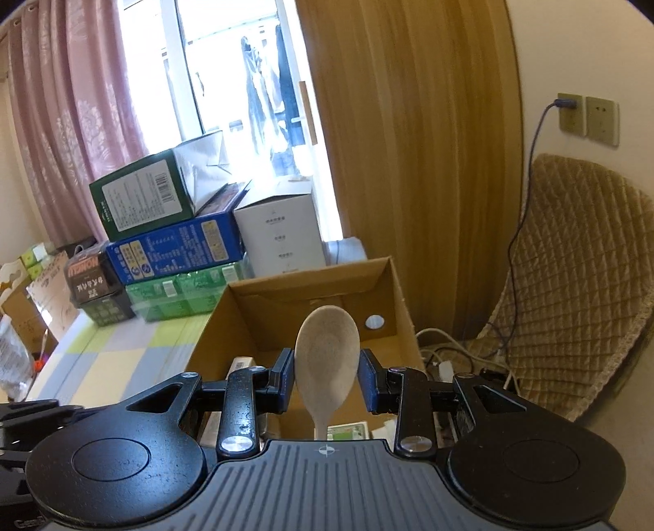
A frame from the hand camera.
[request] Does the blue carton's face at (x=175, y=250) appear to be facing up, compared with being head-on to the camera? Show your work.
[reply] Normal (right, down, forward): [0.01, 0.49, -0.87]
Result: No.
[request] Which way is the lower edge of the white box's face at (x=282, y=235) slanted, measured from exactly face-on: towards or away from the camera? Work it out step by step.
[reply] Normal (right, down, forward): [0.05, 0.49, -0.87]
Result: Away from the camera.
